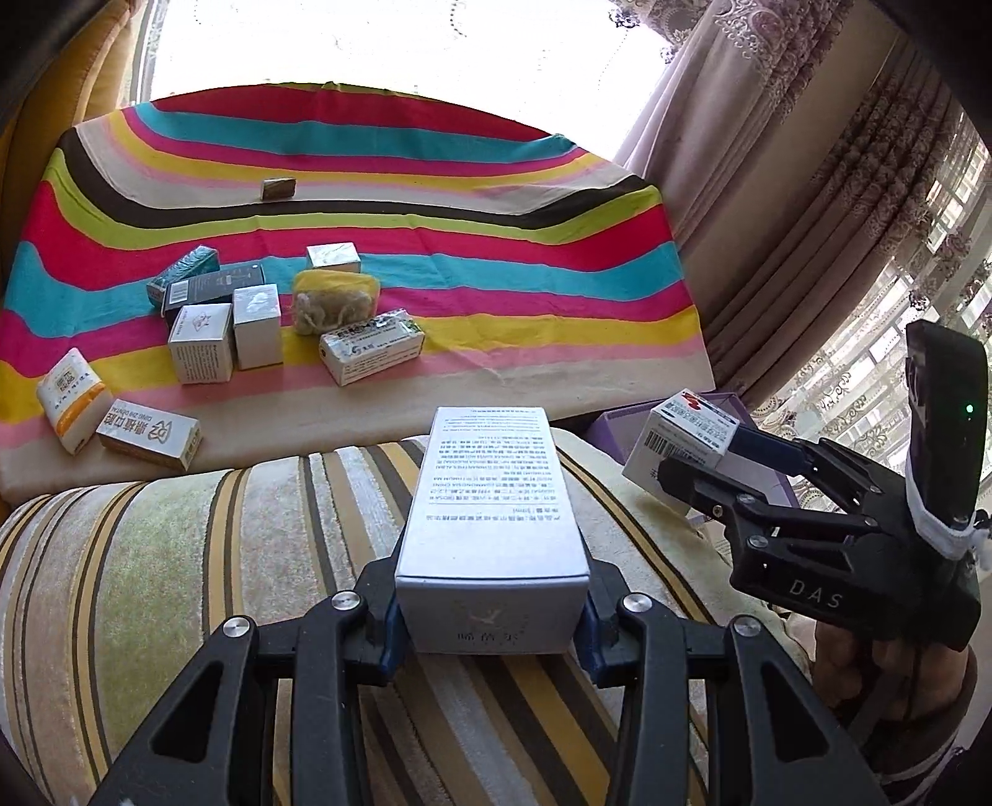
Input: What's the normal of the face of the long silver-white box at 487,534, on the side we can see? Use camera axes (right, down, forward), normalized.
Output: [0.01, -0.82, -0.58]
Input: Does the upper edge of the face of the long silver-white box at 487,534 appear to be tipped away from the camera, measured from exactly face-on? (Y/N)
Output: Y
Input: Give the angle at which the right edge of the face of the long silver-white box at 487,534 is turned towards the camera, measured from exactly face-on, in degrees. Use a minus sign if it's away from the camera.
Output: 1
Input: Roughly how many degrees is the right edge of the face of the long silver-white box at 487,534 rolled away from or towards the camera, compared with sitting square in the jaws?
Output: Towards the camera by 1 degree
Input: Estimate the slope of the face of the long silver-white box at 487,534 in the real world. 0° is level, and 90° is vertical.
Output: 25 degrees
